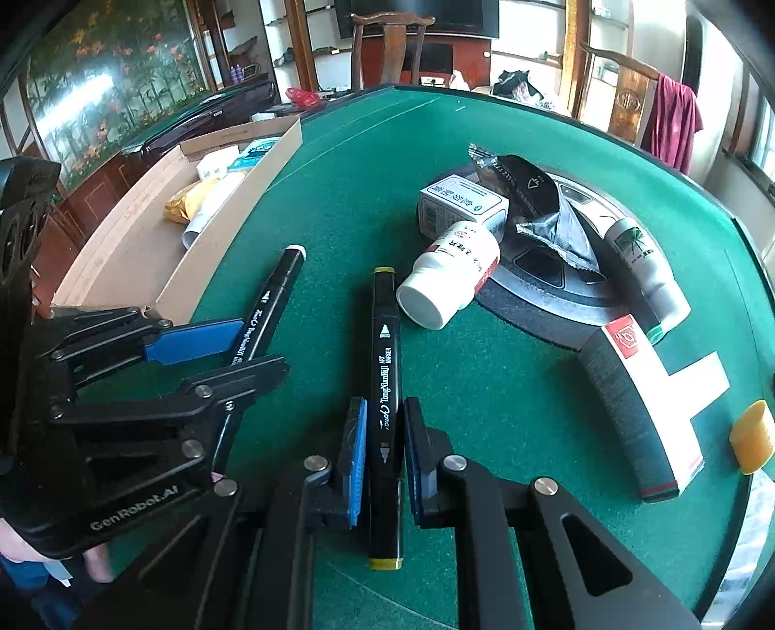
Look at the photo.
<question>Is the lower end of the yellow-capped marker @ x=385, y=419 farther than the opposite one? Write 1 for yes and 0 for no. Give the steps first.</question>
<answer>Ends: lower x=385, y=570; upper x=385, y=266
Axis, upper to lower (right, down, forward): x=0.00, y=0.82, z=-0.57
Result: 0</answer>
